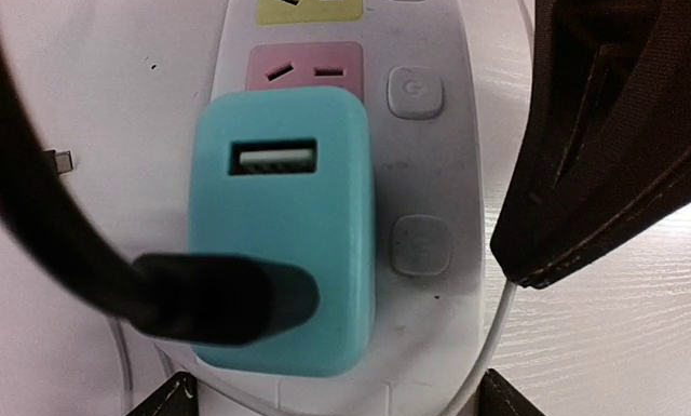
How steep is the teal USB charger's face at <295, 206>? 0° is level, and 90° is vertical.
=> 7 degrees.
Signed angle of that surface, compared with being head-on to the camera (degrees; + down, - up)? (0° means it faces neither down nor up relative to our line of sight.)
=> -11
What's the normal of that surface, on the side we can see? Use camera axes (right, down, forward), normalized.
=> x=-0.03, y=-0.18, z=-0.98
